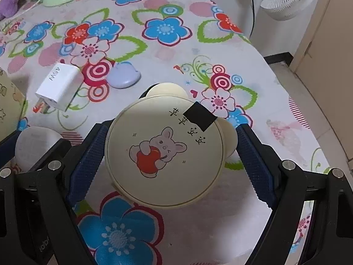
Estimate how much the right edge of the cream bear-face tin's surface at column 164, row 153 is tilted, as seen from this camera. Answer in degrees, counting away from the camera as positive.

-4

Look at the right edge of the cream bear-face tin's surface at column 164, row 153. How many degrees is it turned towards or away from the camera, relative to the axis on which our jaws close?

3° towards

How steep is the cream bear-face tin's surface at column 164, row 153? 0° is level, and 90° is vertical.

10°

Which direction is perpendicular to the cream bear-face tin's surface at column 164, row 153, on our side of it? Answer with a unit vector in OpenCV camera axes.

[-0.02, -0.24, -0.97]

